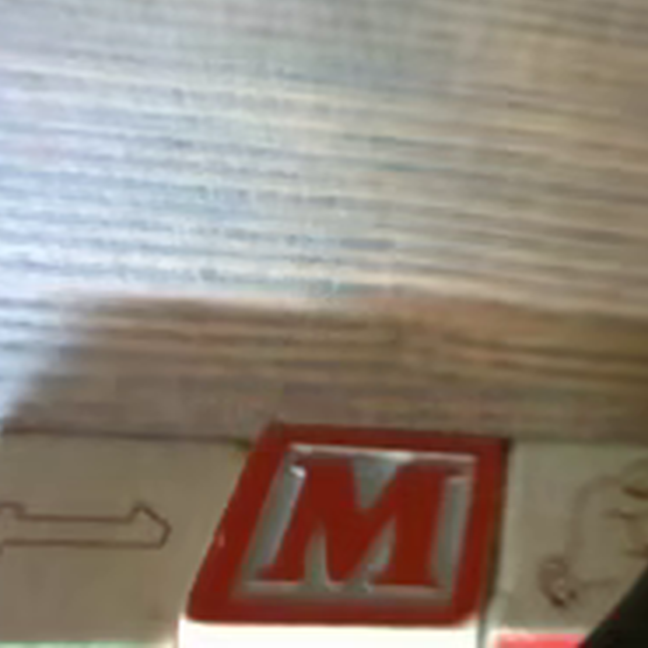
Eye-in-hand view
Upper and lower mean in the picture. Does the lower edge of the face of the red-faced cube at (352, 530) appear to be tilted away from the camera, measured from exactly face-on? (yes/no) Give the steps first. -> Normal (right, down, forward): x=0.01, y=-0.81, z=-0.58
Result: No.
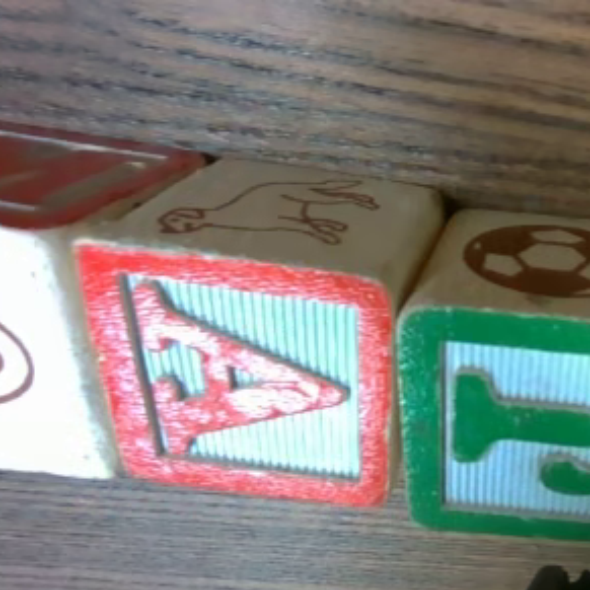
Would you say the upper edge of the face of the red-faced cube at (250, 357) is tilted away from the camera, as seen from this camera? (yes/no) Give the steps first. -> Normal (right, down, forward): x=-0.35, y=0.41, z=-0.85
Result: No.
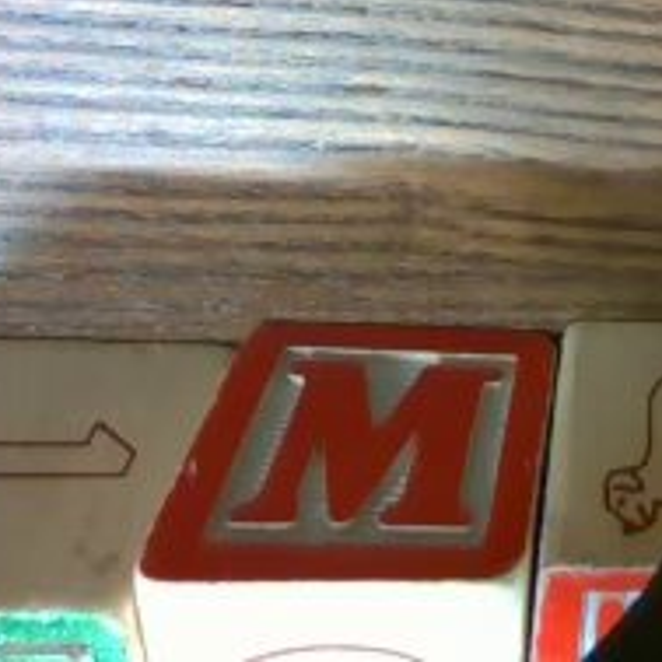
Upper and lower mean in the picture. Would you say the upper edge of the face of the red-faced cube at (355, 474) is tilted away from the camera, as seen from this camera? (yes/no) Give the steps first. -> Normal (right, down, forward): x=-0.10, y=-0.76, z=-0.64
Result: Yes.
